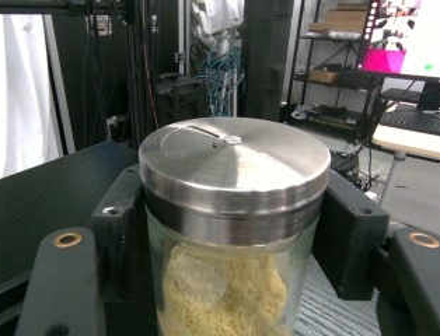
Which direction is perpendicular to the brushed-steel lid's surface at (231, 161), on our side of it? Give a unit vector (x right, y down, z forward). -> x=0.04, y=-0.87, z=-0.50
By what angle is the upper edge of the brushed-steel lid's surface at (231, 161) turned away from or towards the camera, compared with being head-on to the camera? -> away by 61°
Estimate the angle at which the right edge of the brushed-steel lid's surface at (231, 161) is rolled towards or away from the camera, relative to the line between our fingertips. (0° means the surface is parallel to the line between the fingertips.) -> 0°
